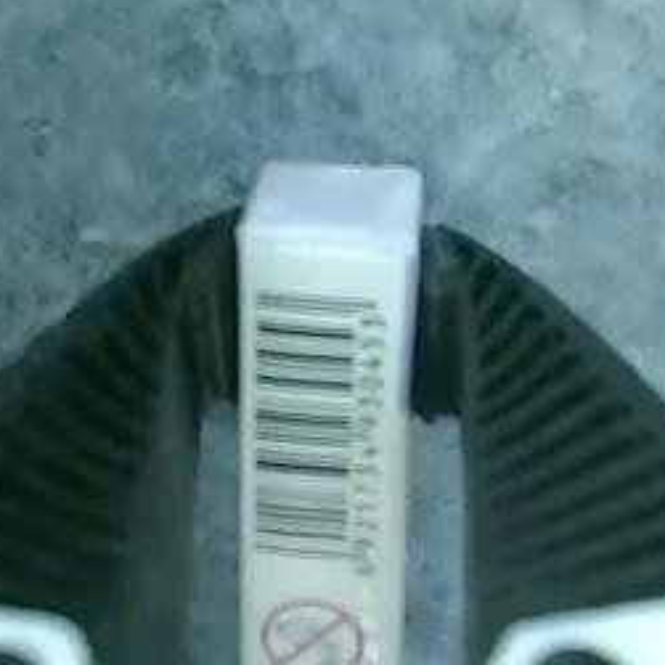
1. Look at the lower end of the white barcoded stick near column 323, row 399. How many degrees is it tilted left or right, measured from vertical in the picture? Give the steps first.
Ends: lower column 319, row 663; upper column 327, row 166
Result: 1 degree left
